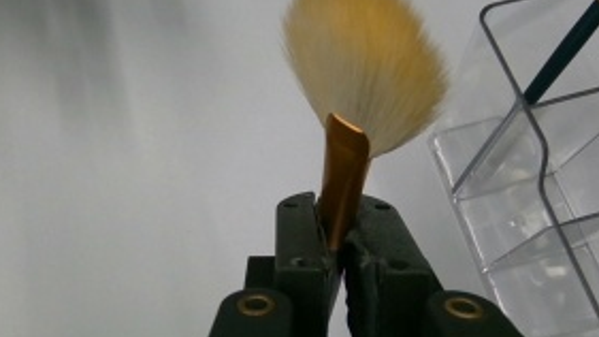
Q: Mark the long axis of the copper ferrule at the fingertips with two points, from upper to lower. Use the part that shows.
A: (354, 116) and (331, 250)
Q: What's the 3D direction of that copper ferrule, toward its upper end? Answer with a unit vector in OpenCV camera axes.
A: x=0.09, y=-0.84, z=-0.54
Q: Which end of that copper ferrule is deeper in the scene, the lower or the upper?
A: lower
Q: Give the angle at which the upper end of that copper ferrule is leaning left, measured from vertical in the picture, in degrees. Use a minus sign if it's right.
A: -10
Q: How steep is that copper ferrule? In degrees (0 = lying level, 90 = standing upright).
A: 56°
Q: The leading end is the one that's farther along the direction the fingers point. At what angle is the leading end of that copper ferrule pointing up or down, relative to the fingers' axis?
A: 72° down
